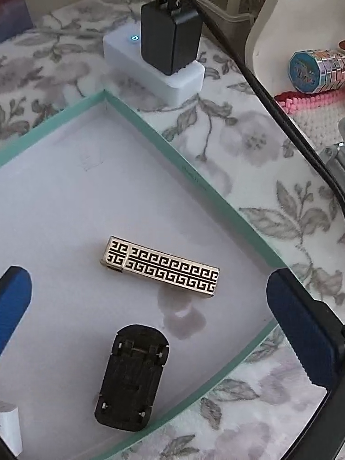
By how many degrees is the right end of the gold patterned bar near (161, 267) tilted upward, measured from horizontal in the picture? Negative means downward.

-17

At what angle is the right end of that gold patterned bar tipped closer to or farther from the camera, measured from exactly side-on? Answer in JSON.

{"direction": "none", "degrees": 0}

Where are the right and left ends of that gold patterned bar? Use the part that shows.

(217, 283) and (105, 248)

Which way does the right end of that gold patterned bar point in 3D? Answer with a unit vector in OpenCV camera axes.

x=0.96, y=0.29, z=0.00

